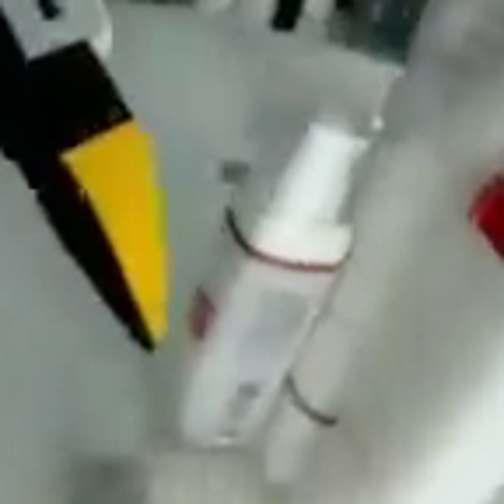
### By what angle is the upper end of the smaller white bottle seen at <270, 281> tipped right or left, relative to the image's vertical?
21 deg right

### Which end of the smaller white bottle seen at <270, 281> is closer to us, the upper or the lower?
the upper end

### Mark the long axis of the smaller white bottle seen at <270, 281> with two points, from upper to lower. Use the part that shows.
<334, 113> and <203, 450>

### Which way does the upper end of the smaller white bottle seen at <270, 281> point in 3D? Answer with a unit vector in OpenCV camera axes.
[0.31, -0.86, -0.41]

